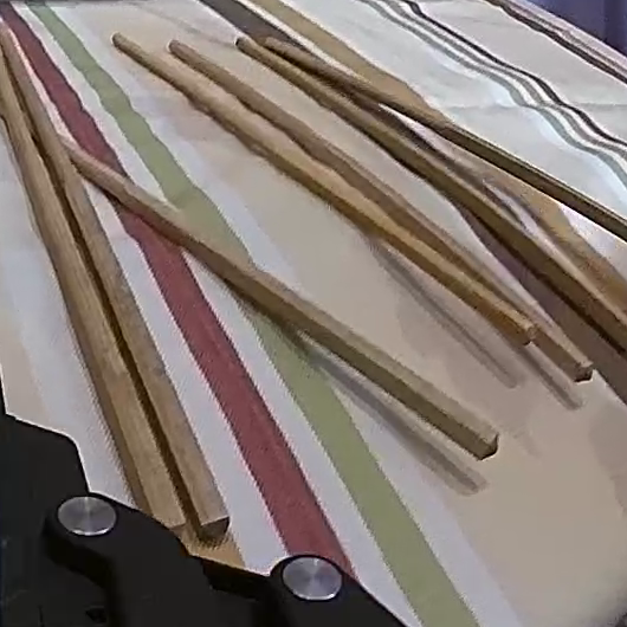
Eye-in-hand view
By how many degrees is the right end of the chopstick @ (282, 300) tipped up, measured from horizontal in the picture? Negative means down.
-35
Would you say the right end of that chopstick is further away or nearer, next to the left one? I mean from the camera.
Nearer.
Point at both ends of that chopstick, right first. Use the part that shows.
(492, 454) and (61, 153)
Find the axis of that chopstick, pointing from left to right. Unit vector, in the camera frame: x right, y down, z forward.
(0.79, 0.53, -0.31)
